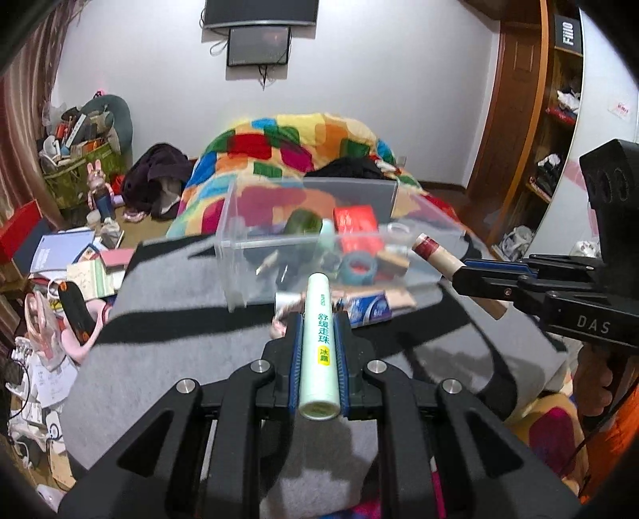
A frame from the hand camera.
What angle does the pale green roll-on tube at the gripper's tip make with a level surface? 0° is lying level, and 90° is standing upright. 12 degrees
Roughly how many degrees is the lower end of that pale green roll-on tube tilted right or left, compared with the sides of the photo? 0 degrees
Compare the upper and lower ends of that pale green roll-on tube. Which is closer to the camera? lower
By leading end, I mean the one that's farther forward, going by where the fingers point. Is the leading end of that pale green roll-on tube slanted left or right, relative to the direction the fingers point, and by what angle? 0 degrees
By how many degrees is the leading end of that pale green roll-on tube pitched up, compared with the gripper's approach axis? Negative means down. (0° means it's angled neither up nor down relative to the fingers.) 8
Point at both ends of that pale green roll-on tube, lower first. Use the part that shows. (318, 420) and (318, 272)
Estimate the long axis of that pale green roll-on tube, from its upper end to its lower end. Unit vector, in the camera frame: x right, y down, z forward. x=0.00, y=0.40, z=-0.92
